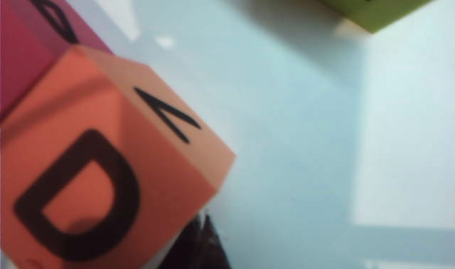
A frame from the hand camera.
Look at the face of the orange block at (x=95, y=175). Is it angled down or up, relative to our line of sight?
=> Down.
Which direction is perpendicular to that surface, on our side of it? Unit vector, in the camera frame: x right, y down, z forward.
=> [-0.07, 0.16, -0.98]
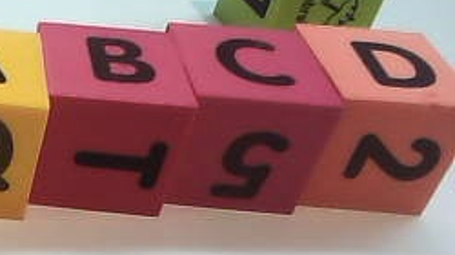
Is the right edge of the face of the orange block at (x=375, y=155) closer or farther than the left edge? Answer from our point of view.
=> Farther.
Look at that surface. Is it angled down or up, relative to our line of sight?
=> Down.
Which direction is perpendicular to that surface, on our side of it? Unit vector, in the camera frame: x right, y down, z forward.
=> [0.25, 0.60, -0.76]
